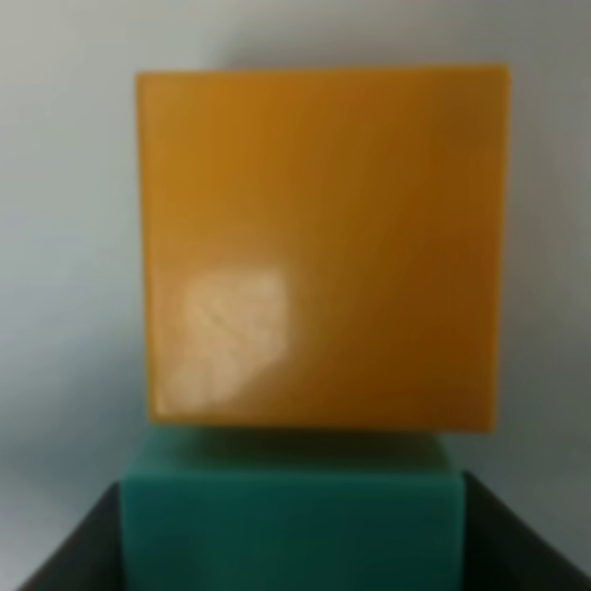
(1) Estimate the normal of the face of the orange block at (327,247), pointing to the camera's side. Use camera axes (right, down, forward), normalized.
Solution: (-0.06, 0.11, -0.99)
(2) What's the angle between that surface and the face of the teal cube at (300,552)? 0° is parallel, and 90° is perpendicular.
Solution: 2°
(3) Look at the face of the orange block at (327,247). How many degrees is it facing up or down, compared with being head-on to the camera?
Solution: down by 3°
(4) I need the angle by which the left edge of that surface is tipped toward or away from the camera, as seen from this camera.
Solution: away by 1°
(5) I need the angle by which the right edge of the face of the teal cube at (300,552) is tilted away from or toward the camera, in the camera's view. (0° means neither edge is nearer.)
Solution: toward by 2°
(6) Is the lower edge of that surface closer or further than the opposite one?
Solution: further
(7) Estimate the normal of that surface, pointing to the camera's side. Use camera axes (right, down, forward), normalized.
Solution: (-0.03, 0.10, -0.99)
